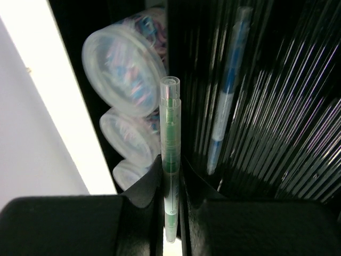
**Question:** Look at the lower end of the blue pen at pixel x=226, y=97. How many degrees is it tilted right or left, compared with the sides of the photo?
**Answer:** left by 12°

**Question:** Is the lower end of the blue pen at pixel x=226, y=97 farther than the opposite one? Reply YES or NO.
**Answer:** YES

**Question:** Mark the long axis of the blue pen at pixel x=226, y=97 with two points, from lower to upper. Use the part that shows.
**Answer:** x=209, y=174 and x=245, y=7

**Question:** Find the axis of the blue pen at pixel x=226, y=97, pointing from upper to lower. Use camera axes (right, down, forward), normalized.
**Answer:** (0.00, 0.74, 0.67)

